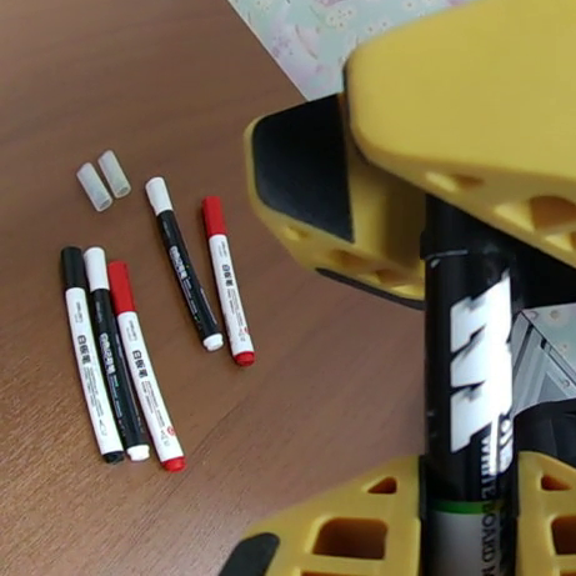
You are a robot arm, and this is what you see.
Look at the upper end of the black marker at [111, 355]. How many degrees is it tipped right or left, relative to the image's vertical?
left by 13 degrees

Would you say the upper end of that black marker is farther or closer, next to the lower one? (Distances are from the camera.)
farther

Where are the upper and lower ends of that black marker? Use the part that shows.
[93, 247] and [141, 460]

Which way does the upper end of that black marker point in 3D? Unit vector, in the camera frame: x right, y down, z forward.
[-0.30, -0.88, 0.36]

